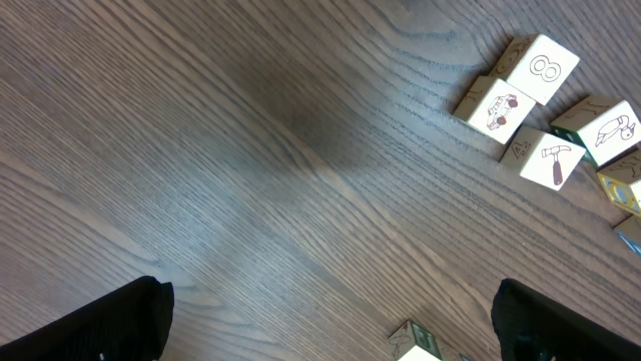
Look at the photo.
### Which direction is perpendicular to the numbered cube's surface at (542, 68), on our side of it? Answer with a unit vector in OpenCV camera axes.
[-0.03, 0.34, -0.94]

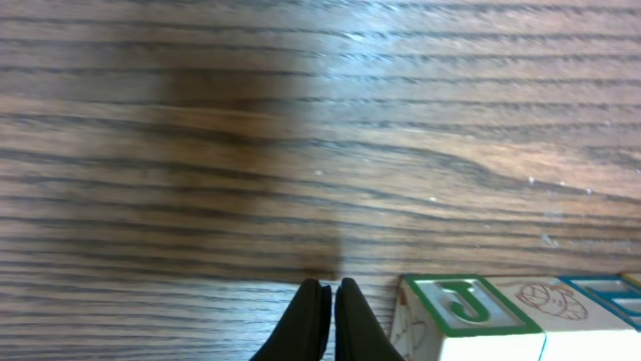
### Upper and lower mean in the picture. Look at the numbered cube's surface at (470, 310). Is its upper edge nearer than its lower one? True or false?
False.

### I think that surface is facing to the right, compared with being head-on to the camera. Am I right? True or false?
True.

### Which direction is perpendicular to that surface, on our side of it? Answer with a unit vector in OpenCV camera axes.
[0.10, -0.96, -0.26]

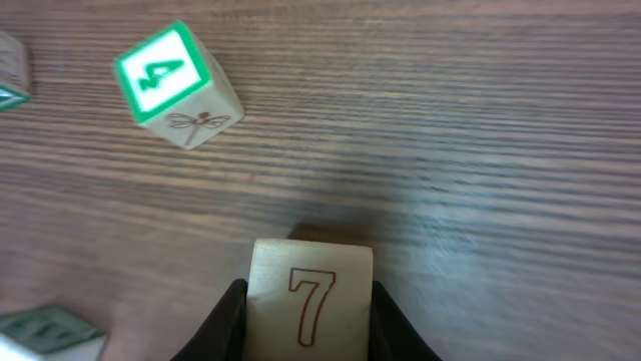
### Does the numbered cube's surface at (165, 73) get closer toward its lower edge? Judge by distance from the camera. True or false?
True.

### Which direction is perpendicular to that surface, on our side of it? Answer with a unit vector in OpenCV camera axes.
[-0.12, -0.18, -0.98]

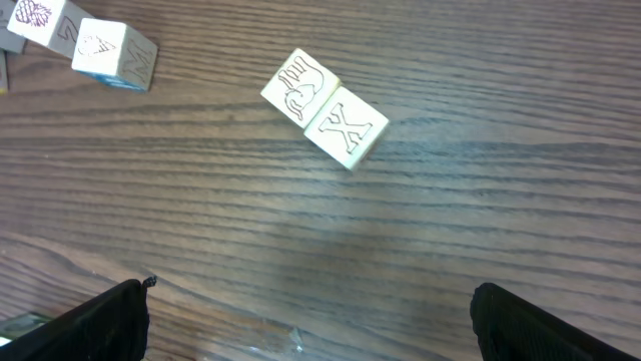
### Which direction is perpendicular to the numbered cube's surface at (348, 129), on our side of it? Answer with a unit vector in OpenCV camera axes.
[-0.15, -0.05, -0.99]

